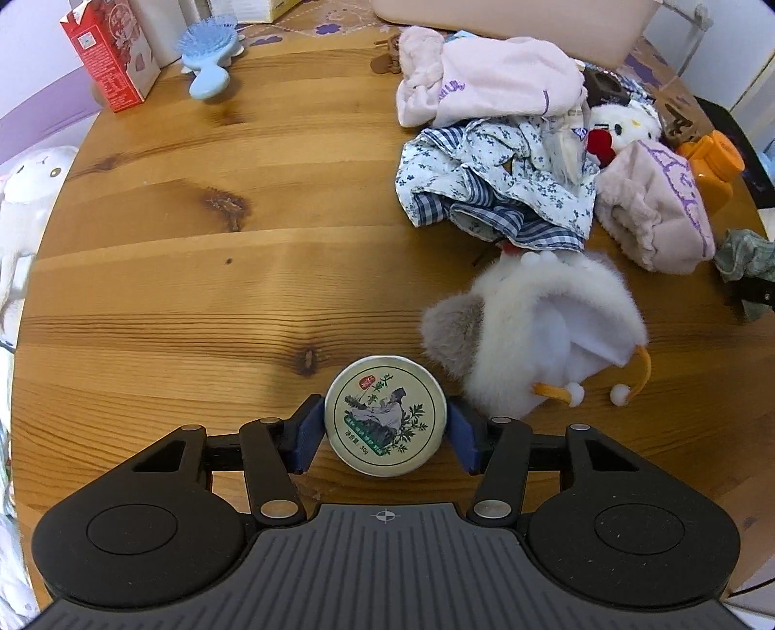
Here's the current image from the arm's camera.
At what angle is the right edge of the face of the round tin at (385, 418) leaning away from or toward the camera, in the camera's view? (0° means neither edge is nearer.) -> toward the camera by 3 degrees
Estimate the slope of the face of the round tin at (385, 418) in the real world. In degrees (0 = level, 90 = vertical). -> 6 degrees
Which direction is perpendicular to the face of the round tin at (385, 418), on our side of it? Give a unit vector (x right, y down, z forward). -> (-0.05, -0.22, -0.98)
